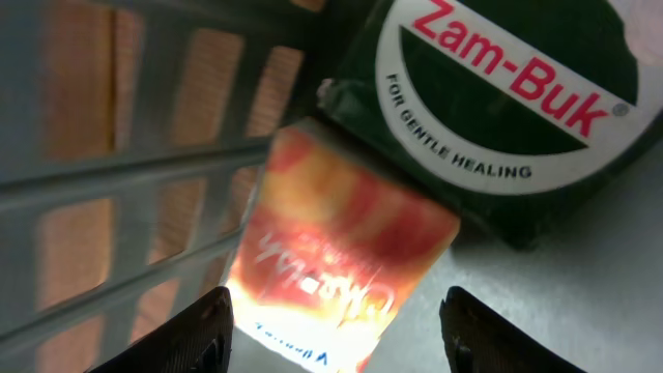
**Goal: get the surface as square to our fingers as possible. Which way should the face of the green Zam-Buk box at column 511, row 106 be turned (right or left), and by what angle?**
turn it right by 20 degrees

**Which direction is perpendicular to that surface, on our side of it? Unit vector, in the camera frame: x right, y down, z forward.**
[-0.34, 0.22, -0.91]

